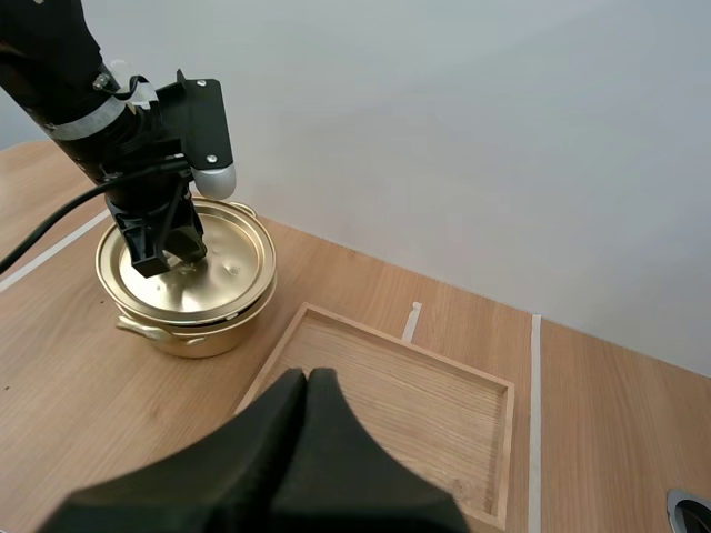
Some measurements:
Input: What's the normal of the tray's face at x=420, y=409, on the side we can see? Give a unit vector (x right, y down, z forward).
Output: (0.17, -0.71, -0.68)
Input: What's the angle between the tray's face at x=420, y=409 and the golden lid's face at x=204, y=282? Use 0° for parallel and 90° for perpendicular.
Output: 6 degrees
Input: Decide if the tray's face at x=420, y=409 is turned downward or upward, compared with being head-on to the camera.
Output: upward
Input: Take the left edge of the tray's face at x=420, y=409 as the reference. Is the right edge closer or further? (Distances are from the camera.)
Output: further
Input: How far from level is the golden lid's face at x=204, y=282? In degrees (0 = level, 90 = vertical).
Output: 6 degrees
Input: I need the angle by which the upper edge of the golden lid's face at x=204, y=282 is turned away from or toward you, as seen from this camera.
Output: 39 degrees away from me
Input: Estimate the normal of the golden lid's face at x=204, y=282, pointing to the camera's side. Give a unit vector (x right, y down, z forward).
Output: (0.25, -0.65, -0.72)
